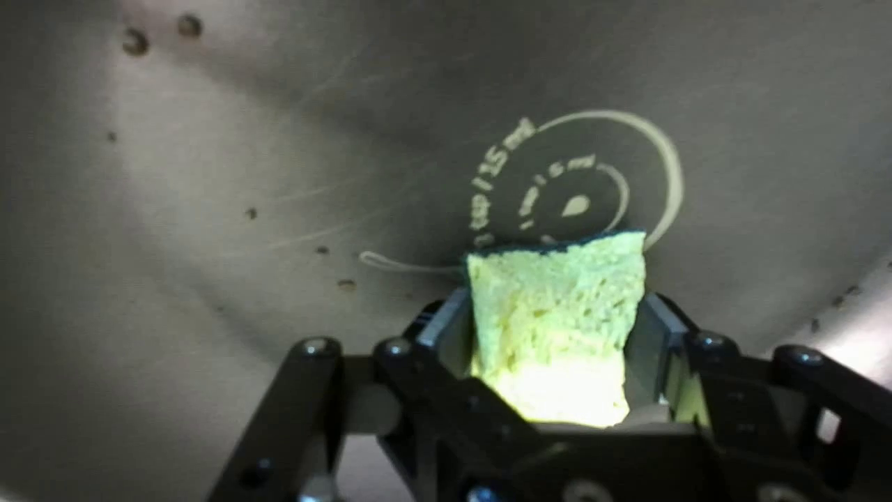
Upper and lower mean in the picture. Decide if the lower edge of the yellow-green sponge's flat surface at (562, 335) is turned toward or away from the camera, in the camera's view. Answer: away from the camera
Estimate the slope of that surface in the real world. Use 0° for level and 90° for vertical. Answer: 28°
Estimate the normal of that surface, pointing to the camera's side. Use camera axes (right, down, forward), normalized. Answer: [0.06, 0.17, -0.98]
